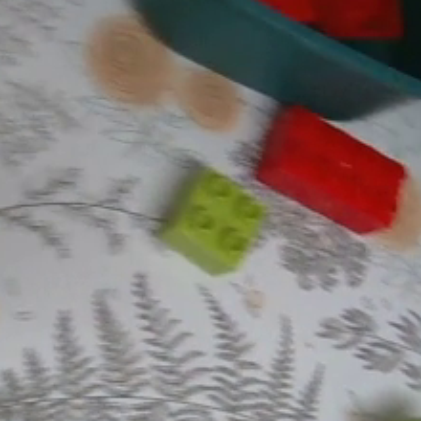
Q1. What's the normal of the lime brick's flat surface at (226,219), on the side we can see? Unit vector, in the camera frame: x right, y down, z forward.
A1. [0.50, -0.20, -0.84]

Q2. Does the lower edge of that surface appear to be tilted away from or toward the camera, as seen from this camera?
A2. toward

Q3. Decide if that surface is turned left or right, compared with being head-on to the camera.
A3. right

